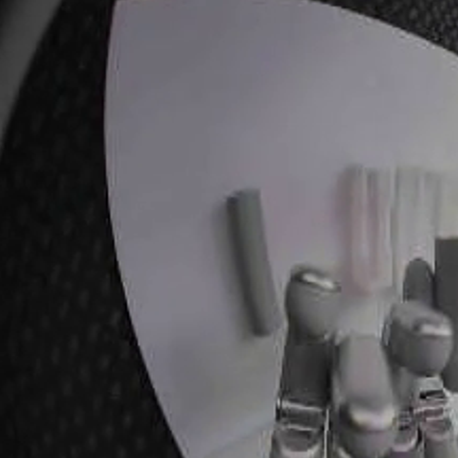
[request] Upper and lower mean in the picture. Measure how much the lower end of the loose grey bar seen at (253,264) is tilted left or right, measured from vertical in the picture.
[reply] Right by 12 degrees.
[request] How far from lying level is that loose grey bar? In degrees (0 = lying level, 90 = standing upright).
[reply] 3 degrees.
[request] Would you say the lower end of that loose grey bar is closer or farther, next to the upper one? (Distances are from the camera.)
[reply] Farther.
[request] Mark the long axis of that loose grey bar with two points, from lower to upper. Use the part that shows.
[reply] (270,334) and (239,190)
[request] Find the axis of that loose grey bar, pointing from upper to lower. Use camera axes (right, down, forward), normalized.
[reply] x=0.26, y=0.96, z=0.09
